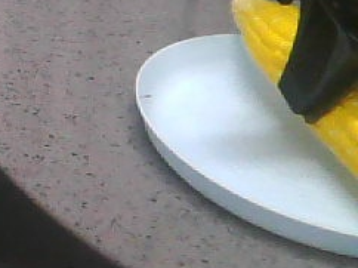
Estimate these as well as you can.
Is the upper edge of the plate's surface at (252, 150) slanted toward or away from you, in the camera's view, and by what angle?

away by 55 degrees

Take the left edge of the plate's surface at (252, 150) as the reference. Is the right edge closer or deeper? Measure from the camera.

deeper

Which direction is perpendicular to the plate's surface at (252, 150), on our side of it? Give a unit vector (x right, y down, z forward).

x=0.19, y=-0.81, z=-0.56

